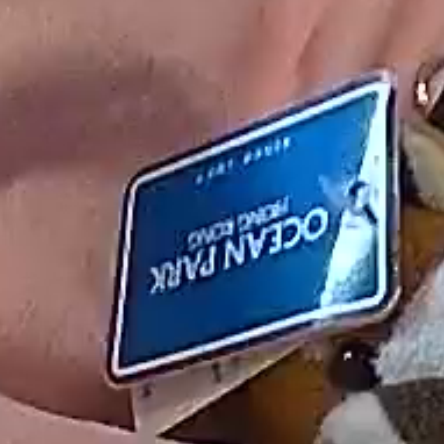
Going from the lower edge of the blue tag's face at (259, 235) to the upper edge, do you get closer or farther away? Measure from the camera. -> farther away
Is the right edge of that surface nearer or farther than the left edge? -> nearer
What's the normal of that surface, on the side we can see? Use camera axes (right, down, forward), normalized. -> [-0.70, -0.29, -0.65]
